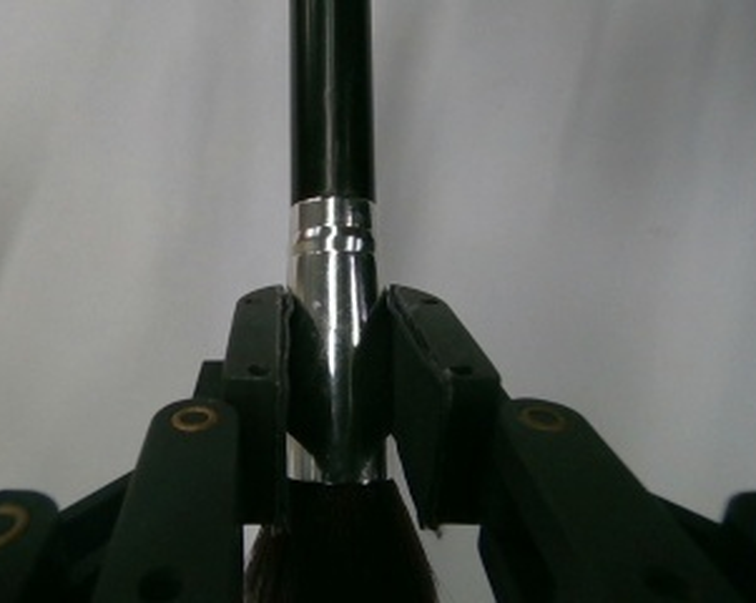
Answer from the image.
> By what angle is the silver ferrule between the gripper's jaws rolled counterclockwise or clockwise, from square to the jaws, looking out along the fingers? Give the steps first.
Ends: upper (335, 197); lower (329, 481)
Axis, lower to upper (right, down, forward): (0.02, -1.00, 0.07)
Fingers: (-0.16, -0.30, 0.94)
Result: CW by 2°
